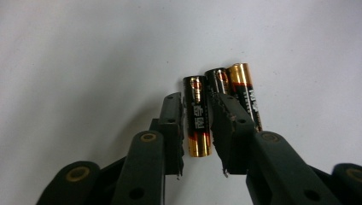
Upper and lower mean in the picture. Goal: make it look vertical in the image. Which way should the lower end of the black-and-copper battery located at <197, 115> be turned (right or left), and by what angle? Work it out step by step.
Ends: lower <201, 156>; upper <193, 76>
Result: Turn it left by 6 deg.
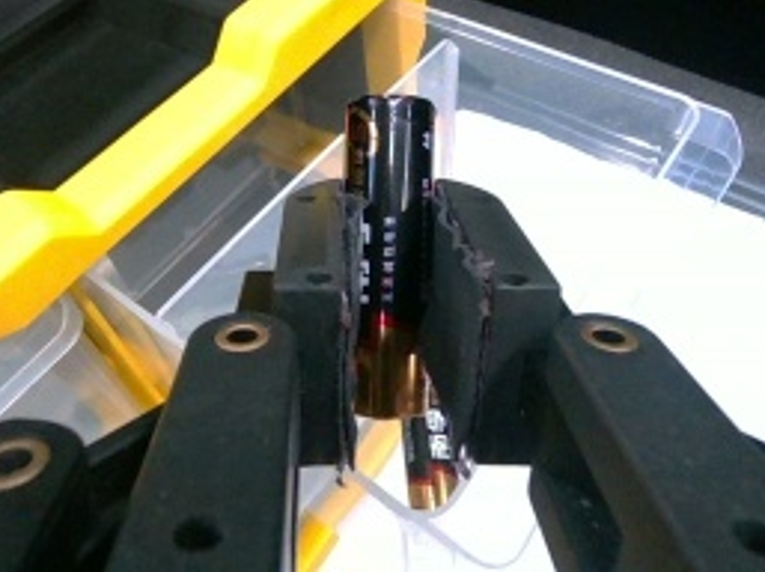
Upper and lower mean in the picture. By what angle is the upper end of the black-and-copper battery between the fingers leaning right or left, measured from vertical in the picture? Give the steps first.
Ends: upper <396, 96>; lower <388, 416>
Result: Right by 1 deg.
